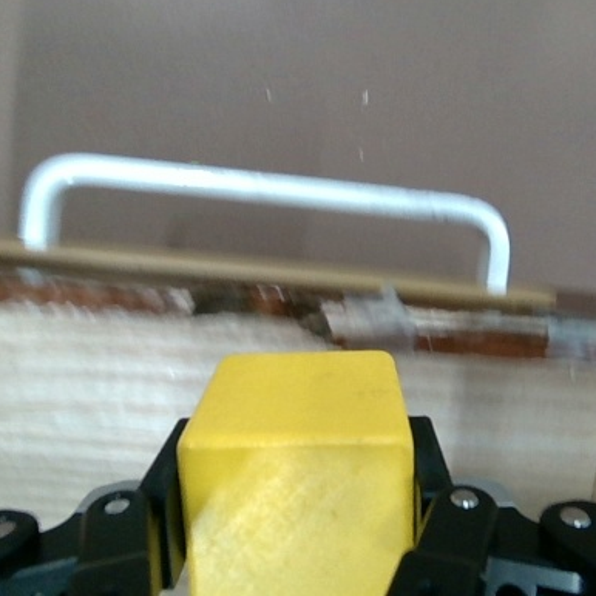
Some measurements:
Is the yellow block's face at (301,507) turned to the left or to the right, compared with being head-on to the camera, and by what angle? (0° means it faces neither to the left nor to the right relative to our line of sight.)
to the left by 3°
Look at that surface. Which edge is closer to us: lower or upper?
the upper edge
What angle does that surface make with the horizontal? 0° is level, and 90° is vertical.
7°
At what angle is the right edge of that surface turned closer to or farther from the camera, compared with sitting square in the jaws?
farther from the camera by 1°
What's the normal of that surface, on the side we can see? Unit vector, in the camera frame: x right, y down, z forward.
x=-0.05, y=0.20, z=-0.98
